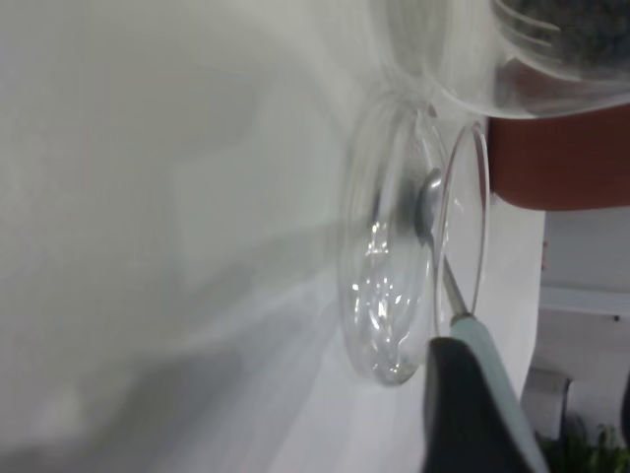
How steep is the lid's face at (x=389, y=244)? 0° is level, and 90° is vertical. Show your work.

Normal (right, down, forward): (0.90, 0.09, -0.44)
Up: (0.91, 0.04, -0.41)
Result: 3°.

